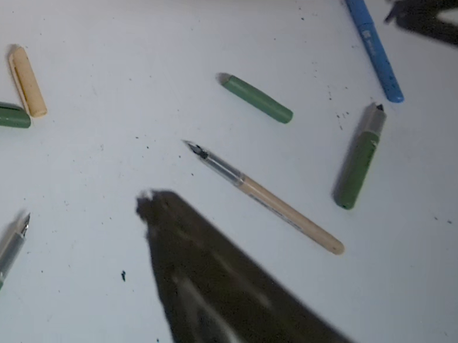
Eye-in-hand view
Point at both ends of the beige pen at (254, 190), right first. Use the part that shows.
(343, 252) and (184, 141)
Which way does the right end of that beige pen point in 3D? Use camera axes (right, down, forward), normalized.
(0.76, 0.51, 0.40)
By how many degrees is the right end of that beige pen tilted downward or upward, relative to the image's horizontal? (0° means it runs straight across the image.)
35 degrees downward.
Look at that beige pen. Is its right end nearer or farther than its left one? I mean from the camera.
Farther.
